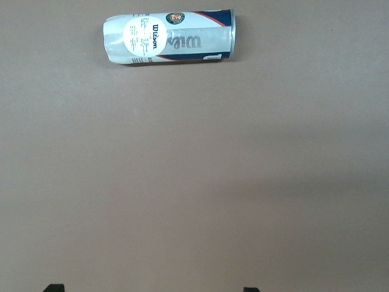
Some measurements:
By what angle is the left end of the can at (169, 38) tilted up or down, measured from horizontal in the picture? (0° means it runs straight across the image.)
1 degree down.
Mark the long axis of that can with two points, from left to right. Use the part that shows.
(104, 40) and (235, 36)
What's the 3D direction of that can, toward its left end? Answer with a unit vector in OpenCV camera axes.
[-1.00, 0.01, -0.04]
